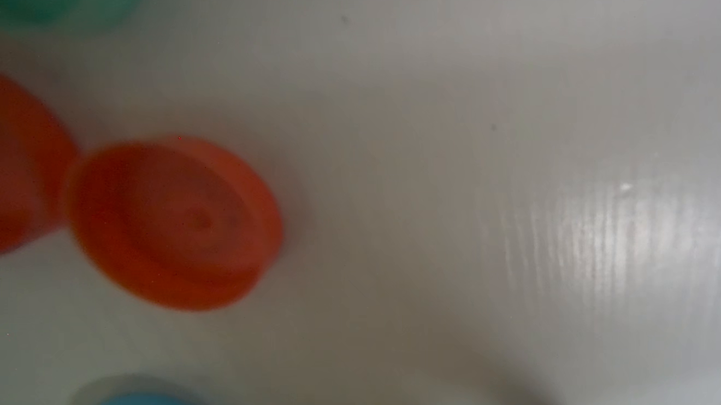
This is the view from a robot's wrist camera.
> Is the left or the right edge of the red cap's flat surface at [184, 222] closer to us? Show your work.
Normal (right, down, forward): x=-0.27, y=0.26, z=-0.93
Result: Right.
